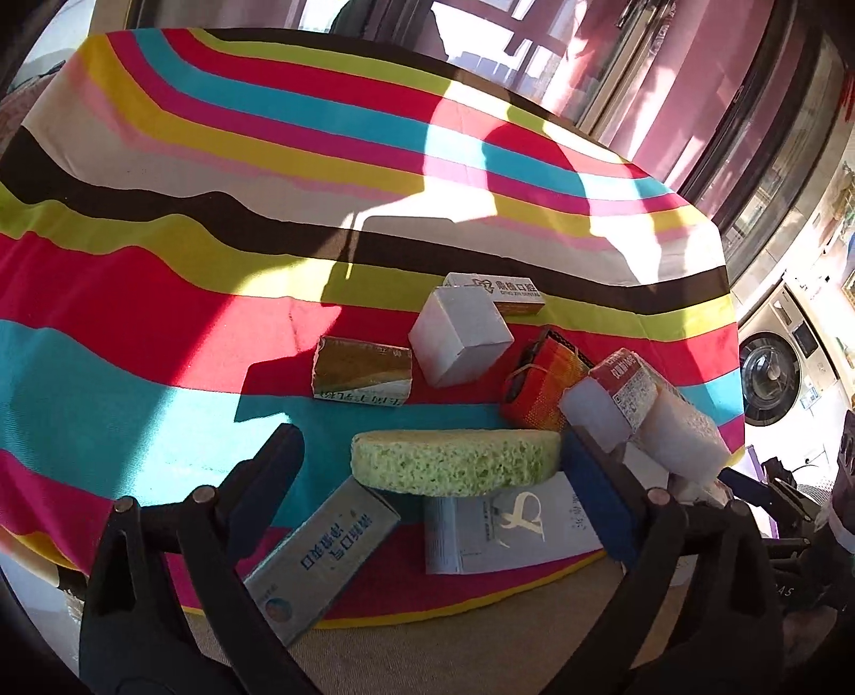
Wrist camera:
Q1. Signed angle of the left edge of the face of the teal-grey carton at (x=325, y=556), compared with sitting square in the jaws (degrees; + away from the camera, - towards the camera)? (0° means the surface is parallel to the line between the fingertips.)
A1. -20

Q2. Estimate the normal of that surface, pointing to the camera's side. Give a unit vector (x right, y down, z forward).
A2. [0.34, -0.57, -0.75]

